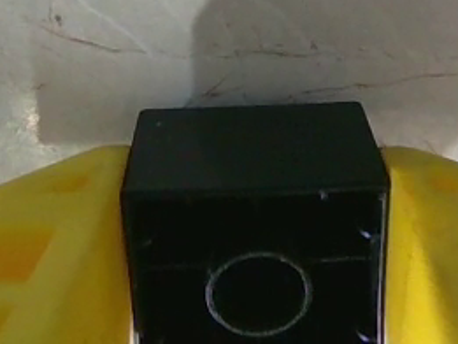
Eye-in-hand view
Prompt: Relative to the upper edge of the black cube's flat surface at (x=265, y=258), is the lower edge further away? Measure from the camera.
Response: yep

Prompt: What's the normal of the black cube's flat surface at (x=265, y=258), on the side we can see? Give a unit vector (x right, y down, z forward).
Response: [-0.01, 0.53, -0.85]

